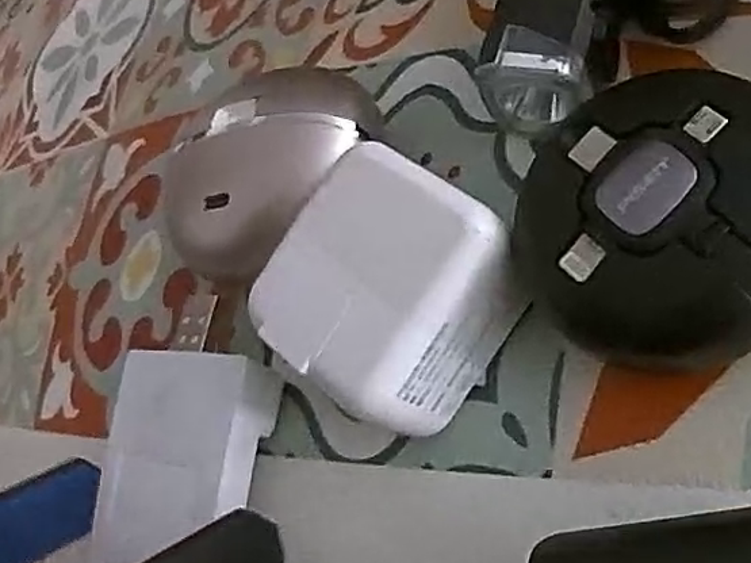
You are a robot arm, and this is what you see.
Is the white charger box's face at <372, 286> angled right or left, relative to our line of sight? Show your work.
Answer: Normal (right, down, forward): (-0.54, -0.32, -0.78)
Result: left
